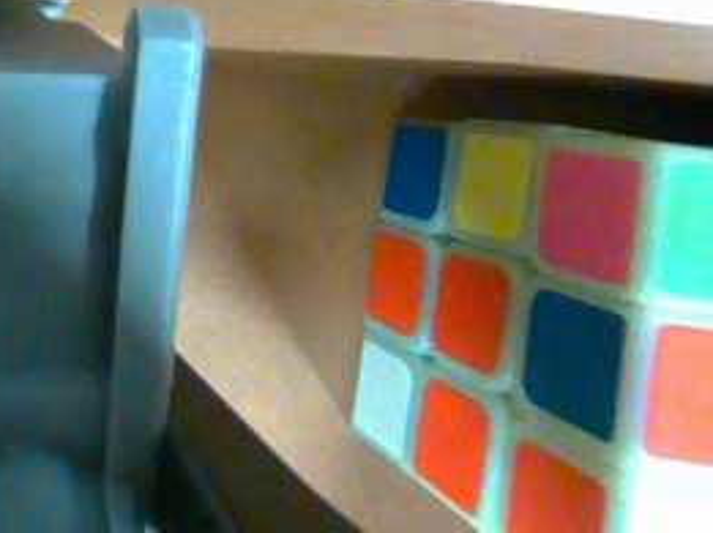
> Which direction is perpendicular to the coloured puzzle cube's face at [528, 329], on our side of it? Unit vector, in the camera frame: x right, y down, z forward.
[-0.88, -0.10, -0.46]
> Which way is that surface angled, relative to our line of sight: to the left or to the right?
Left
